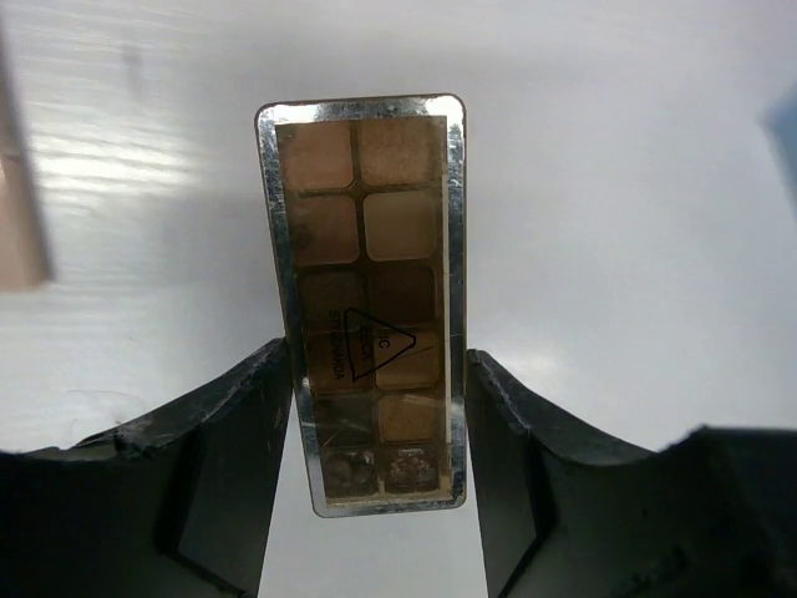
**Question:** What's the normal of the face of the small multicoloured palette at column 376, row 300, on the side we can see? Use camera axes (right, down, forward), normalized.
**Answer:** x=0.06, y=0.33, z=-0.94

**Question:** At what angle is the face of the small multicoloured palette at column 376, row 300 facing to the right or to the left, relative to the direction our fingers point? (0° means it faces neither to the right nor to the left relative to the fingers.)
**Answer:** 4 degrees right

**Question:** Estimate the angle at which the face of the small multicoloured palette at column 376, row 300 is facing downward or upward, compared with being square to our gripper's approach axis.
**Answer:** 31 degrees up

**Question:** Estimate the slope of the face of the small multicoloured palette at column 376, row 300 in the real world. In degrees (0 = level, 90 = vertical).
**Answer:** 15 degrees

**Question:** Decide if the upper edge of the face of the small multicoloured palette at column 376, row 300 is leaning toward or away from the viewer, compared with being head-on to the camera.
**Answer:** Toward

